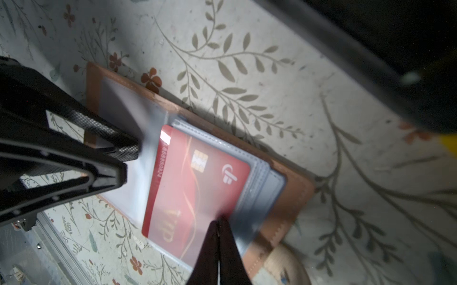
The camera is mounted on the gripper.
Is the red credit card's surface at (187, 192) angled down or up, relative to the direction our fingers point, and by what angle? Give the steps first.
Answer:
Normal (right, down, forward): [-0.30, 0.23, -0.93]
Fingers: [-0.03, -0.46, 0.89]
Result: Up by 13°
